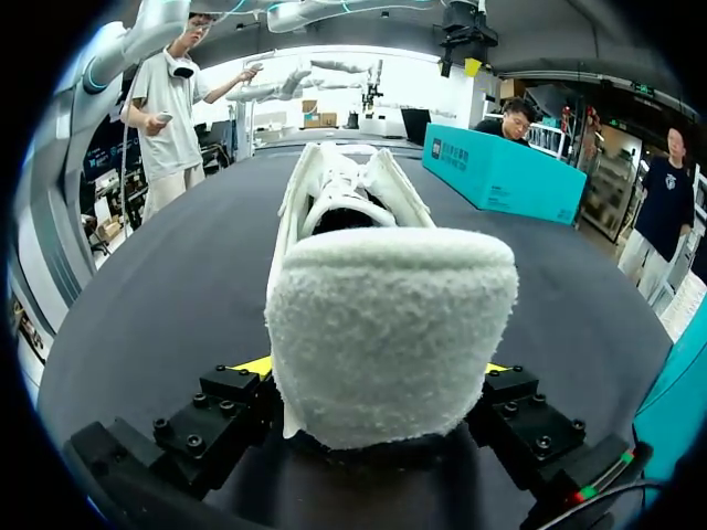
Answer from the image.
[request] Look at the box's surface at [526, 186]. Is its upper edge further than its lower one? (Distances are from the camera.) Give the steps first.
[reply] Normal (right, down, forward): [0.03, 0.61, -0.79]
Result: No.
